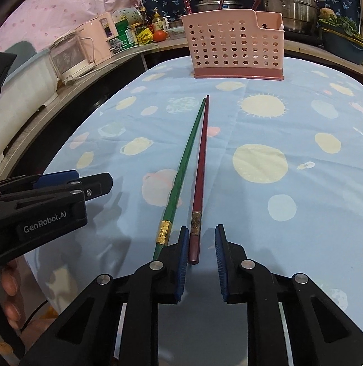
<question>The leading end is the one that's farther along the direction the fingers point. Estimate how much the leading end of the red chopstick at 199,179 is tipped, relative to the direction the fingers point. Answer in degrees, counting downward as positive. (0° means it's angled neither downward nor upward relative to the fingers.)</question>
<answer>-41</answer>
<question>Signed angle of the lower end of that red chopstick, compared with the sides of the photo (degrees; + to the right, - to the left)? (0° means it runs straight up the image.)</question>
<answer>-5</answer>
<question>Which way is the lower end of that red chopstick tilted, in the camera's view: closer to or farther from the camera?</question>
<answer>Closer to the camera.</answer>
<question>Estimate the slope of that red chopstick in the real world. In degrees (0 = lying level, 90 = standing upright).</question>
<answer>1 deg.</answer>
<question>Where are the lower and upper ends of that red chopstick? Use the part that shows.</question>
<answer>192,264 and 208,95</answer>
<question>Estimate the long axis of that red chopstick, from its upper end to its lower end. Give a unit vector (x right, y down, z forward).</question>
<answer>(-0.13, 0.80, -0.58)</answer>
